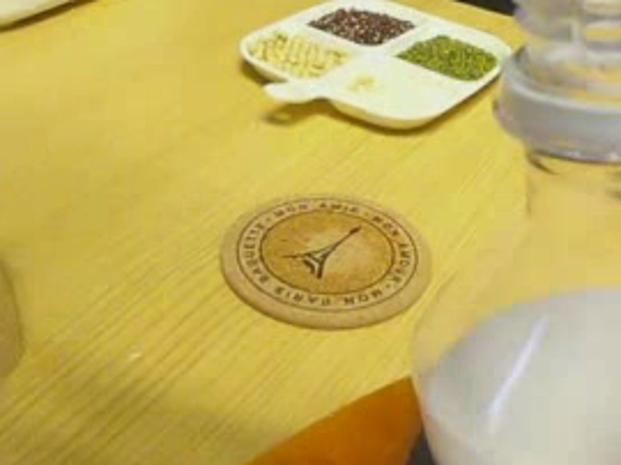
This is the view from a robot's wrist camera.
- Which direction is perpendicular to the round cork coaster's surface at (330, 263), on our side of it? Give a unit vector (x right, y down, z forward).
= x=-0.07, y=-0.75, z=-0.65
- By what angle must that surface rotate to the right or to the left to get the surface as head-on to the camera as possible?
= Turn it 5 degrees to the right.
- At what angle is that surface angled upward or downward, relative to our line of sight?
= 46 degrees upward.
